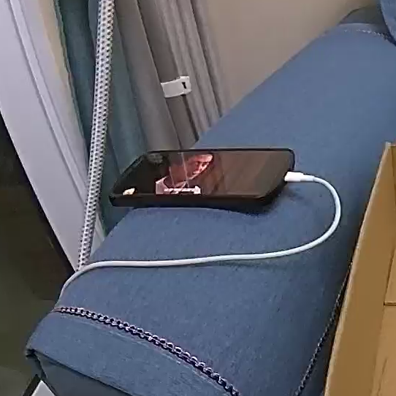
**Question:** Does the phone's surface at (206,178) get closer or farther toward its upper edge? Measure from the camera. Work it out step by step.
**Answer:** Normal (right, down, forward): [-0.27, -0.82, -0.51]
Result: Farther

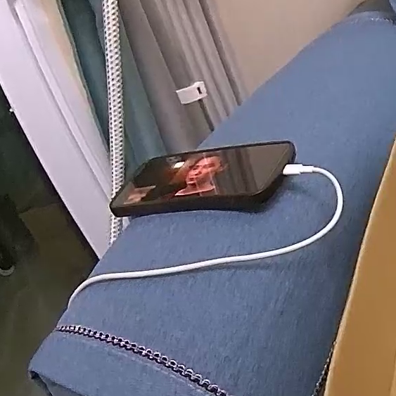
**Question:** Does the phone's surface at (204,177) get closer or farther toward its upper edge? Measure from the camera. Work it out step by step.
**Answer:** Normal (right, down, forward): [-0.38, -0.79, -0.48]
Result: Farther

